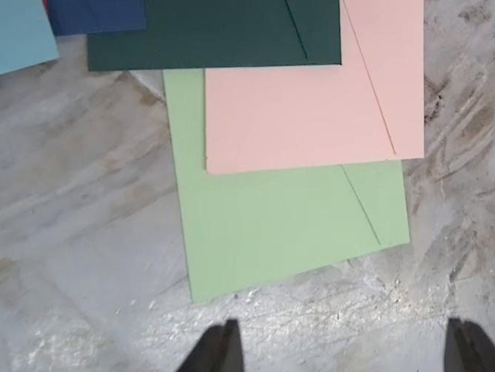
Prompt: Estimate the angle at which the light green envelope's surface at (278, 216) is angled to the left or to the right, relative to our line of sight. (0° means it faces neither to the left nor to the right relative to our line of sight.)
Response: Right by 12°.

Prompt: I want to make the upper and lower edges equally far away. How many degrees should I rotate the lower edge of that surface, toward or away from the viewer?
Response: Turn it toward the viewer by 16°.

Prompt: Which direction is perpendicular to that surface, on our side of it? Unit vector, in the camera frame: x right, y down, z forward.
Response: [0.15, 0.22, -0.96]

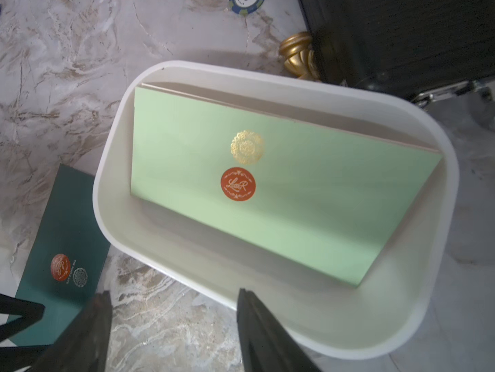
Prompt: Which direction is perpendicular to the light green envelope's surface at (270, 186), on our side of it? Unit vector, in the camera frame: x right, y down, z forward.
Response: [-0.17, 0.37, -0.91]

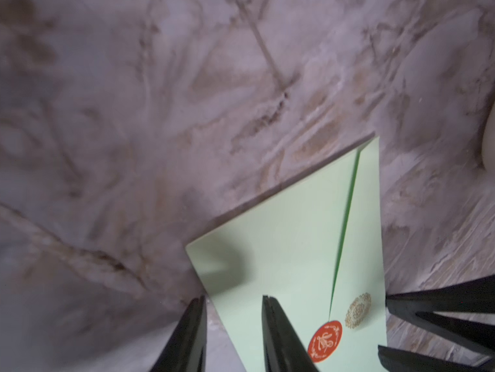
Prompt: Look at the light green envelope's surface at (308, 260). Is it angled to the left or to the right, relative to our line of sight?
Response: Right.

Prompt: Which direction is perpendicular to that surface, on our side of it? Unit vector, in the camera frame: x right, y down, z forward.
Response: [0.44, 0.27, -0.86]

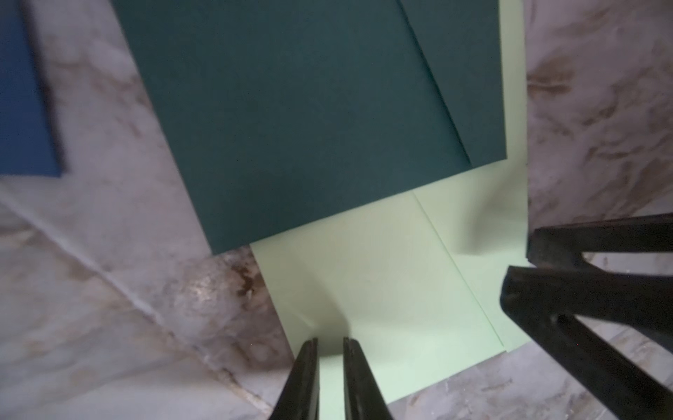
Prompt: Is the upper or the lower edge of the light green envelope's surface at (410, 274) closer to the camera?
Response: Upper.

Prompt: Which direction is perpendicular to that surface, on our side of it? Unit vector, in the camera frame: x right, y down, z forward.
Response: [0.19, 0.21, -0.96]

